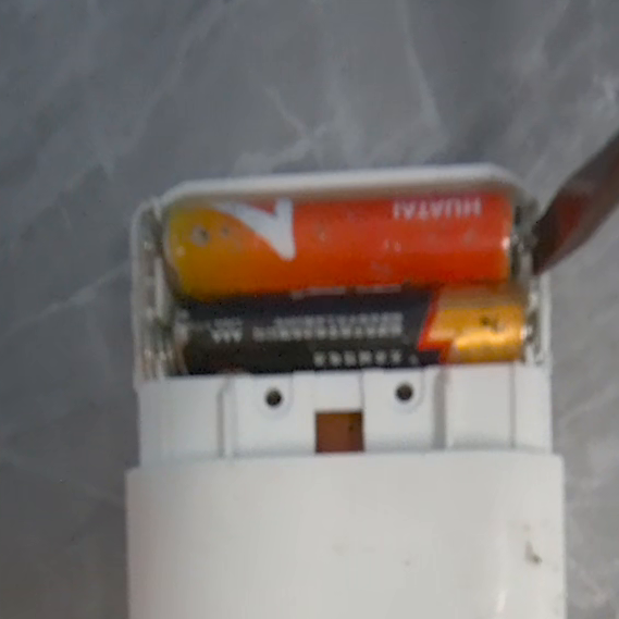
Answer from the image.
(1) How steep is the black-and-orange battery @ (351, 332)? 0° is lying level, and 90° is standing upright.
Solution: 6°.
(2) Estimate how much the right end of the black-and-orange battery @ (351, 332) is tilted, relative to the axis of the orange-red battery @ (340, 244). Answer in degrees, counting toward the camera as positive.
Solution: -1
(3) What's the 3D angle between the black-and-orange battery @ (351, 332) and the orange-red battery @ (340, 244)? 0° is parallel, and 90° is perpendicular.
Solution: 1°.
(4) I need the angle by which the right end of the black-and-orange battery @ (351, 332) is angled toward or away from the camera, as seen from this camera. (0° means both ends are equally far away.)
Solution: 3° toward.
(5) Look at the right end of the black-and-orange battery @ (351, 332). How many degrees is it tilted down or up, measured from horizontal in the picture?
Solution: 4° up.
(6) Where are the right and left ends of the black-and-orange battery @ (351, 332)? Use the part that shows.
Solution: (528, 320) and (174, 344)
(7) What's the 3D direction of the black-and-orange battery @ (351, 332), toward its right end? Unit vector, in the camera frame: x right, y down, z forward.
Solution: [0.99, -0.07, -0.10]
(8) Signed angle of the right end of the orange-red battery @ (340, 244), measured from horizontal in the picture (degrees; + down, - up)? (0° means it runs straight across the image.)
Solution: -4
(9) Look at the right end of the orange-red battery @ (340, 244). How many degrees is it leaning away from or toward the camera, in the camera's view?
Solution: 4° toward.
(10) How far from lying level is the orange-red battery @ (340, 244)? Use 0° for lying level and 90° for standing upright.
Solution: 5°.
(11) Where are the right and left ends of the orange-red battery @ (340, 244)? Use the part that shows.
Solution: (515, 233) and (165, 255)
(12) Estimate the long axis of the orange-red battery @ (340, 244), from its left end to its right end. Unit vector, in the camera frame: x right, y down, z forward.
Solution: [0.99, -0.06, -0.12]
